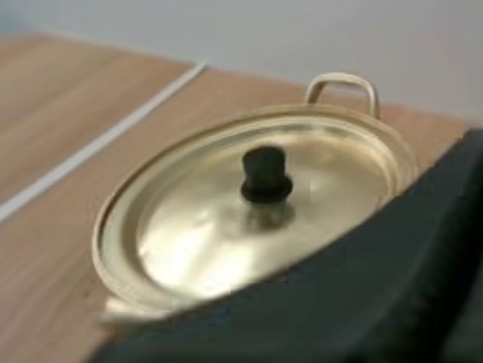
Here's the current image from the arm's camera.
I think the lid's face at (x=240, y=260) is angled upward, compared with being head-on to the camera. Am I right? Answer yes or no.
yes

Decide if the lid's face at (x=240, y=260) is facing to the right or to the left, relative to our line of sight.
to the left

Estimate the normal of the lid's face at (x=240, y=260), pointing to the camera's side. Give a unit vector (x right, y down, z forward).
[-0.19, -0.77, -0.61]

